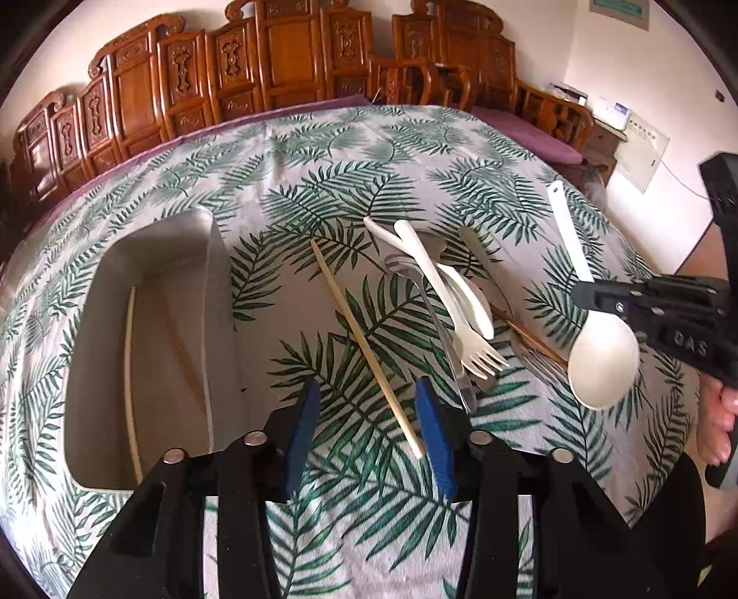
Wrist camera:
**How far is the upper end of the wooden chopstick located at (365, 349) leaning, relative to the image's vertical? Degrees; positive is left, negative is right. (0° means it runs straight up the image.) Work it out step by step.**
Ends: upper (310, 239); lower (422, 457)
Result: 27

